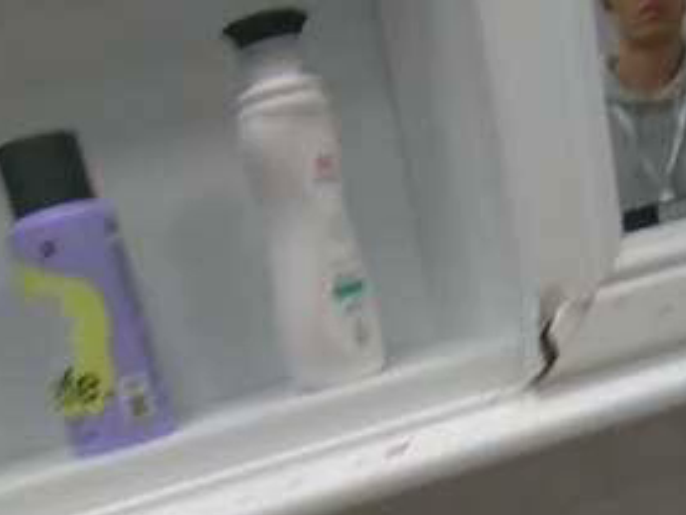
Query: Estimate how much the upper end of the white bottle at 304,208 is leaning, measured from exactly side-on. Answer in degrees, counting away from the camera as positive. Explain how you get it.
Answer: Ends: upper 263,9; lower 341,383
Axis, lower to upper (right, down, forward): x=-0.21, y=-0.98, z=0.04
Result: 6
